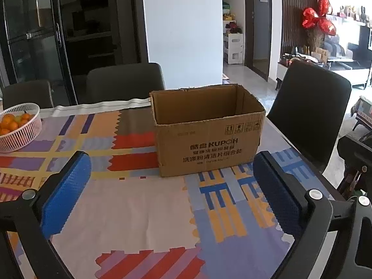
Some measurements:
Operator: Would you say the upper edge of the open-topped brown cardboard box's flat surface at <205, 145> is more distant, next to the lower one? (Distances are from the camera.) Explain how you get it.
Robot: Normal (right, down, forward): [0.17, 0.64, -0.75]
Result: no
